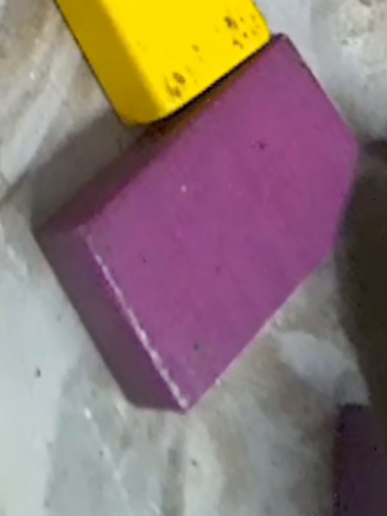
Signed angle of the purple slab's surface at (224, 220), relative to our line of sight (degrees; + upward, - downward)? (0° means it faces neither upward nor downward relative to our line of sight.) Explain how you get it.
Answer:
Normal (right, down, forward): (0.54, -0.08, -0.84)
Result: 7
